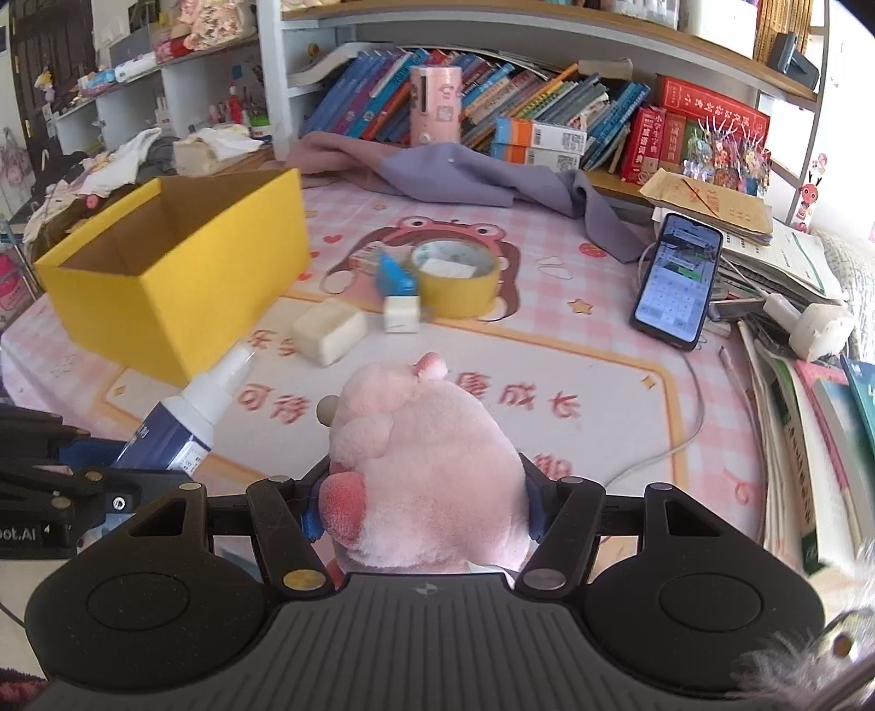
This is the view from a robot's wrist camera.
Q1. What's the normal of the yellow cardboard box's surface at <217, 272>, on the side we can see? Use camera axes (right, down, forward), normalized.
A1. x=0.96, y=0.21, z=-0.18

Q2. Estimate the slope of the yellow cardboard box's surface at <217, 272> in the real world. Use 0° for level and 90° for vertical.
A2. 90°

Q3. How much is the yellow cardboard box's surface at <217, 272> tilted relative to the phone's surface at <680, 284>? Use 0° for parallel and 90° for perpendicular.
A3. 77°

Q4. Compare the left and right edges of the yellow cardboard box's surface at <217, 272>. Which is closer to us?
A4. the left edge

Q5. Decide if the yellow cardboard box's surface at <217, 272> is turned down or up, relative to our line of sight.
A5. down

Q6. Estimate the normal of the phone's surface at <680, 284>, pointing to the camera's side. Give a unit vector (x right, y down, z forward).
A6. x=-0.32, y=-0.36, z=-0.87

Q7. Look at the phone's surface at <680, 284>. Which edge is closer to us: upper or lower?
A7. the lower edge

